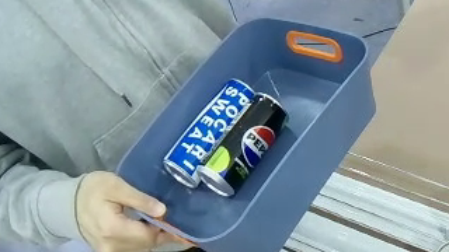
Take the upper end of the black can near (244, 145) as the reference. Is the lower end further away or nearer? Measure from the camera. nearer
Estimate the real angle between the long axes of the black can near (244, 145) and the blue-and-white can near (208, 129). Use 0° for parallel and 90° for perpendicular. 2°
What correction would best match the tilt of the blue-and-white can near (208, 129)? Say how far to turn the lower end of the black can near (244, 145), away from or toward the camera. turn it toward the camera by 2°
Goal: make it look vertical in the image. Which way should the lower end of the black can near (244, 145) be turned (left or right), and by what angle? turn it right by 38°
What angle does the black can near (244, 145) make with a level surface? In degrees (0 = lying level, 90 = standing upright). 1°
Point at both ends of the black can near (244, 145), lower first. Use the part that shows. (211, 189) and (278, 102)
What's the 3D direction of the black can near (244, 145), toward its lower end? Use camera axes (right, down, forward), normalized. [-0.60, 0.74, -0.31]
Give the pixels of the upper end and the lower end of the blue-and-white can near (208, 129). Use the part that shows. (246, 84) and (171, 176)
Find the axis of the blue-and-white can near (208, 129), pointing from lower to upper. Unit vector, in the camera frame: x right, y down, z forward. [0.59, -0.73, 0.34]
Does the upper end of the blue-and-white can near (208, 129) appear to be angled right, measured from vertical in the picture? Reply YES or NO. YES
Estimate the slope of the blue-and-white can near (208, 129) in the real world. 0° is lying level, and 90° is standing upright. 3°
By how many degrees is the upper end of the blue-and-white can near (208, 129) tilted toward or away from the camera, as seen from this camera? away by 19°
